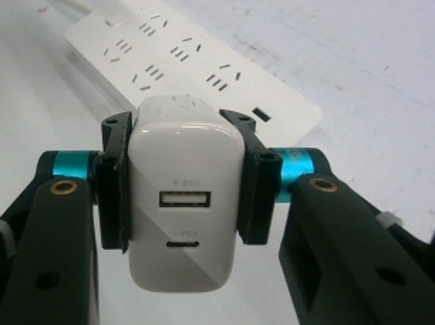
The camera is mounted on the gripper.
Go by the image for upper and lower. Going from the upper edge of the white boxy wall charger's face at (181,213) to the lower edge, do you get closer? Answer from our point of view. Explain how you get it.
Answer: Normal (right, down, forward): (0.19, 0.31, -0.93)
Result: No
